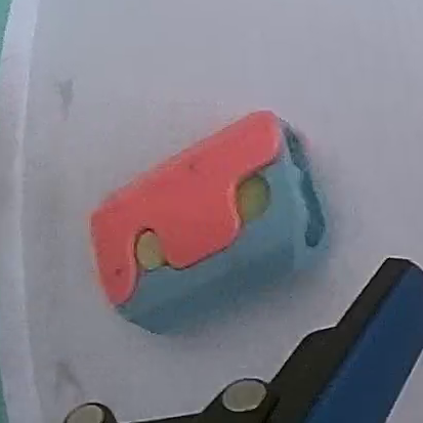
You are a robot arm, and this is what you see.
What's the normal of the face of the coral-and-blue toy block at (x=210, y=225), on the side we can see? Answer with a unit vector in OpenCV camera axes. (-0.52, -0.16, -0.84)
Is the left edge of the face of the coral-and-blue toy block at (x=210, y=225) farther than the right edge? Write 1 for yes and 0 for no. 1
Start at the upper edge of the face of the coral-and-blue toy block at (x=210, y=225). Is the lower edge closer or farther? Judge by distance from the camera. Closer.
